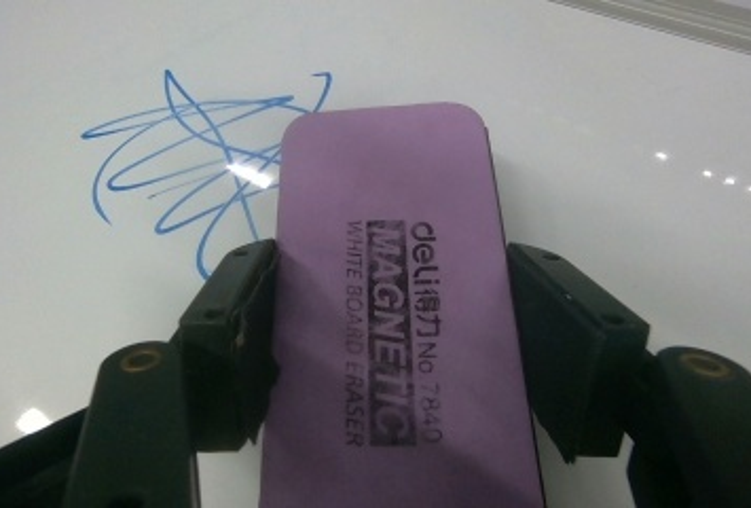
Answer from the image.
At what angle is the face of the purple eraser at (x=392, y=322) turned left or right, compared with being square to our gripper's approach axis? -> 7 degrees left
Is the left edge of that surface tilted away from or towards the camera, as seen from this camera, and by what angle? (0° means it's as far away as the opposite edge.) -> 0 degrees
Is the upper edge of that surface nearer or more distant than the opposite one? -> more distant
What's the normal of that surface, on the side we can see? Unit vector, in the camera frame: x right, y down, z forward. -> x=-0.03, y=-0.33, z=-0.94
